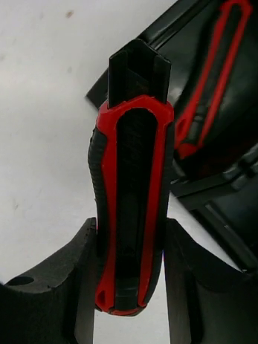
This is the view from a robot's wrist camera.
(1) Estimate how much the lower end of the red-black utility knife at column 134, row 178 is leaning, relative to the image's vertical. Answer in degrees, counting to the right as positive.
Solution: -2
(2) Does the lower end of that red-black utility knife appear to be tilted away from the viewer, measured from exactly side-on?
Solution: yes
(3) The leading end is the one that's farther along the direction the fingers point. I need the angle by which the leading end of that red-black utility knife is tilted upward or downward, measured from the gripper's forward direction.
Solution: 71 deg upward
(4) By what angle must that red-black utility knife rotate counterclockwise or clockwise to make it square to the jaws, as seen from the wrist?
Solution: turn it 2 deg counterclockwise
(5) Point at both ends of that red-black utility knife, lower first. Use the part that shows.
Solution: column 129, row 315 and column 139, row 39
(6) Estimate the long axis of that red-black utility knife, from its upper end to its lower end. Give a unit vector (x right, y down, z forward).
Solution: [-0.02, 0.89, 0.46]
